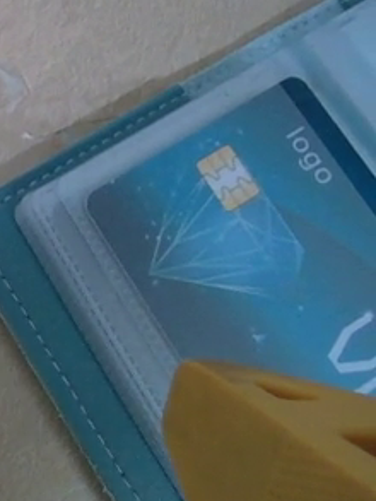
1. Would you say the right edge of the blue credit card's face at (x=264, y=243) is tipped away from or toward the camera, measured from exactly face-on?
away from the camera
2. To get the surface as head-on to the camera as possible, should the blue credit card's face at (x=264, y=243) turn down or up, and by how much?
turn it down by 6°
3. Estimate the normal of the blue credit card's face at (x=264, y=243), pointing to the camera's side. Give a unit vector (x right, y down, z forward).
[0.46, -0.08, -0.88]
